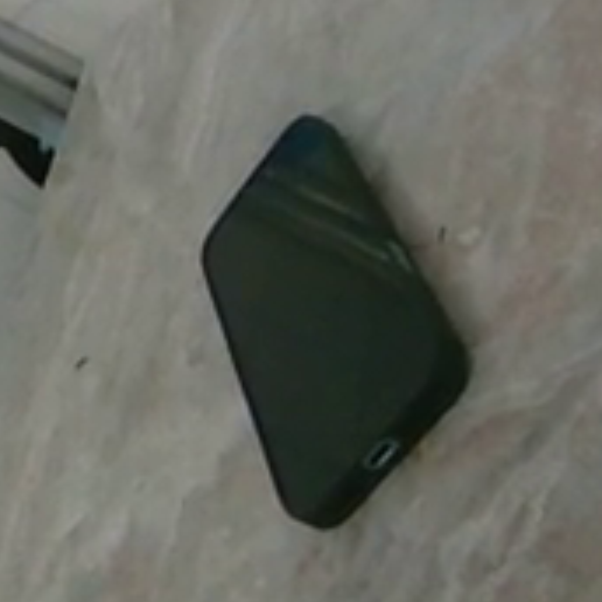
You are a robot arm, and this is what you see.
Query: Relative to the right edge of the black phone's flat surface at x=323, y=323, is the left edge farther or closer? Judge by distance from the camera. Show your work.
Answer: Normal (right, down, forward): [-0.78, -0.41, -0.48]
Result: Farther
